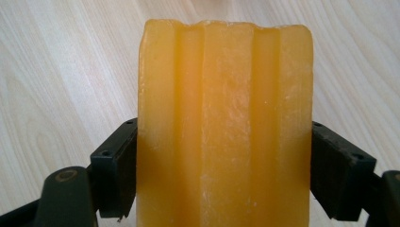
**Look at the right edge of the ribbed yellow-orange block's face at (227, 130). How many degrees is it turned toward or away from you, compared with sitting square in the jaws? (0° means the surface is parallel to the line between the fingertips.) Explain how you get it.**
Normal (right, down, forward): [-0.01, 0.00, -1.00]
Line between the fingertips: [1.00, 0.01, 0.01]
Result: toward me by 1°

